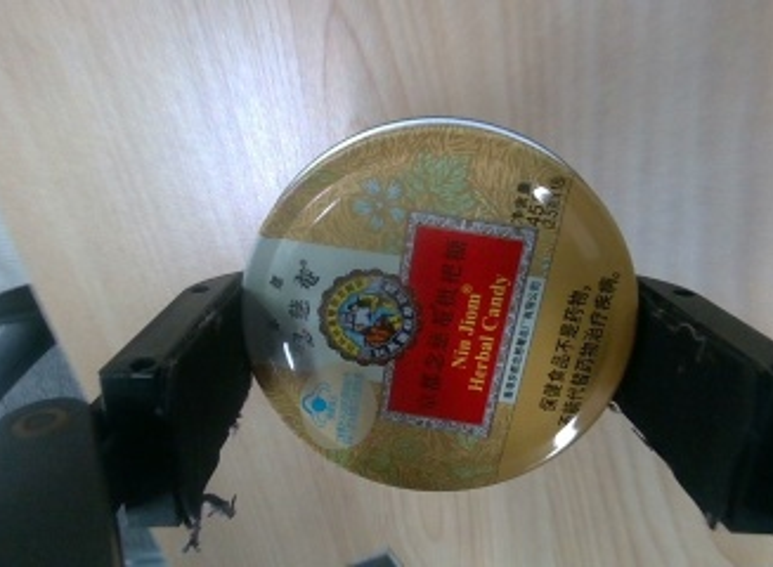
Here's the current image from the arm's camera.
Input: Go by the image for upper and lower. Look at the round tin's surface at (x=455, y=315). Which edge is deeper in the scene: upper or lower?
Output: lower
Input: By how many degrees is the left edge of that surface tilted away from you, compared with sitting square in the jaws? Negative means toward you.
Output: 4
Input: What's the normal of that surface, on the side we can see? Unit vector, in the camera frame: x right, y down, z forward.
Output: x=-0.05, y=0.26, z=-0.97
